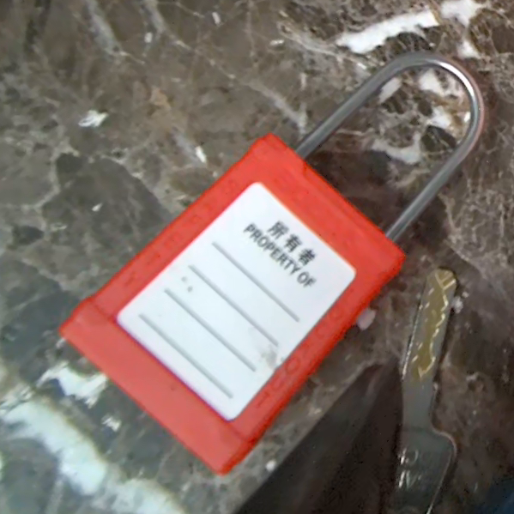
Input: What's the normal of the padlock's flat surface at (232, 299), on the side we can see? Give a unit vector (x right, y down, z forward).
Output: [-0.13, -0.08, -0.99]
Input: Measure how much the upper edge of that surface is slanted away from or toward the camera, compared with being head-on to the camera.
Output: Away from the camera by 2 degrees.
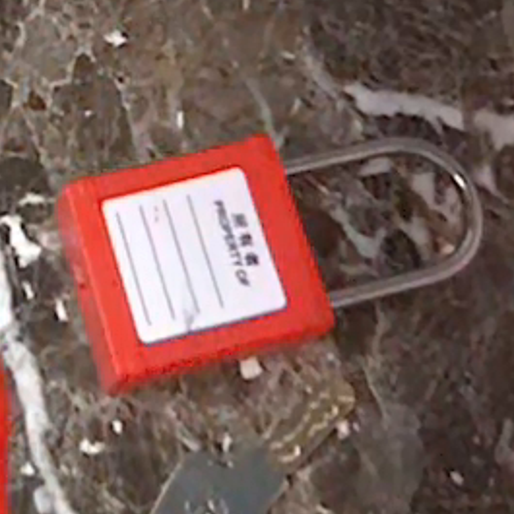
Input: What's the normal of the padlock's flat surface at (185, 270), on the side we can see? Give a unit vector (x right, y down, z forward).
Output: [0.24, -0.22, -0.94]
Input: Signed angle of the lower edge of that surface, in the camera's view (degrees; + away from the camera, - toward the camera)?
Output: -12
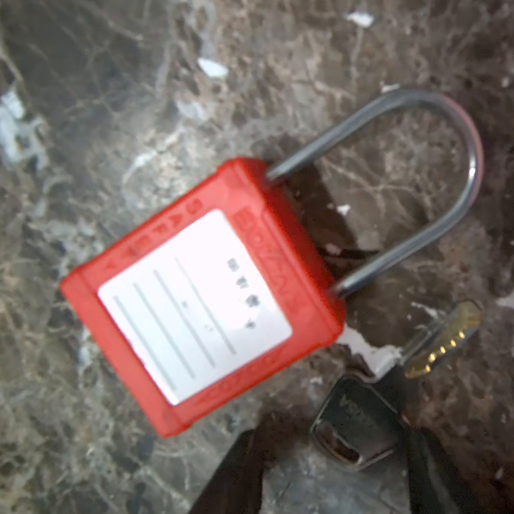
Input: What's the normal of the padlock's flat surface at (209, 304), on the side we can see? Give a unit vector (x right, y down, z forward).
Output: [-0.26, 0.23, -0.94]
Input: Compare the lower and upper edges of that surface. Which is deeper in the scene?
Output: The lower edge.
